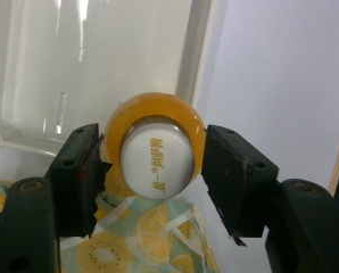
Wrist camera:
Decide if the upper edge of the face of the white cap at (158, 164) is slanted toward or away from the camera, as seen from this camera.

toward

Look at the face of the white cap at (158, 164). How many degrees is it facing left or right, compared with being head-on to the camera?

3° right

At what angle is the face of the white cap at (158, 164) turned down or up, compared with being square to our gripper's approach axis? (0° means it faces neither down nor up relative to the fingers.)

3° up

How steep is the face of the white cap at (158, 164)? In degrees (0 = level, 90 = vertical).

6°

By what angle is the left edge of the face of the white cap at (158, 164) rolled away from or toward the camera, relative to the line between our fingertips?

4° away

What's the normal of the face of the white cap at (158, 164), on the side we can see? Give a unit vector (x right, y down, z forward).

x=0.09, y=0.24, z=-0.97

